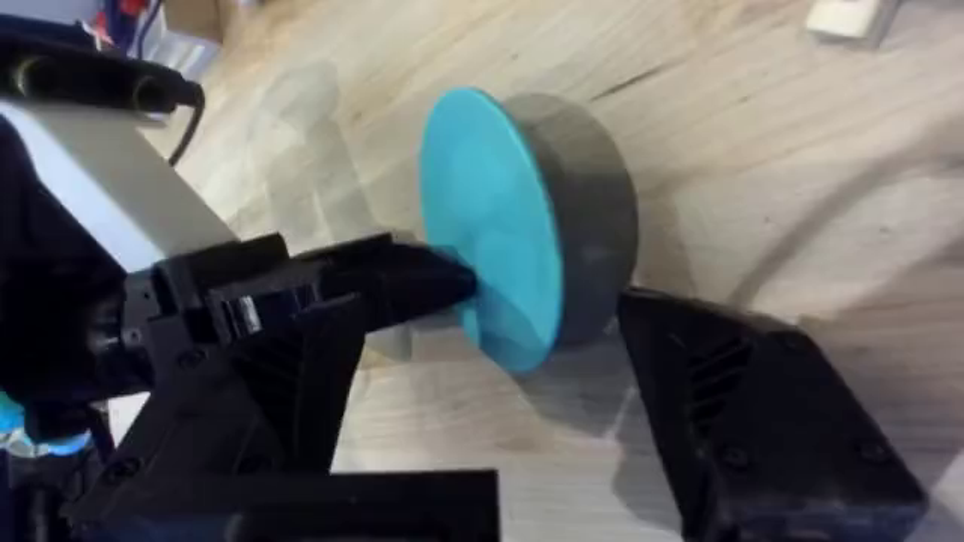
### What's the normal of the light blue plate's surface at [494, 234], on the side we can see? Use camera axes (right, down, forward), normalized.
x=-0.88, y=0.24, z=-0.40

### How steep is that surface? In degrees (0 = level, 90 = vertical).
25 degrees

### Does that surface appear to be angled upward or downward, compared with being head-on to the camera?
down

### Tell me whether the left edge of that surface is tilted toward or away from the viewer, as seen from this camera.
away

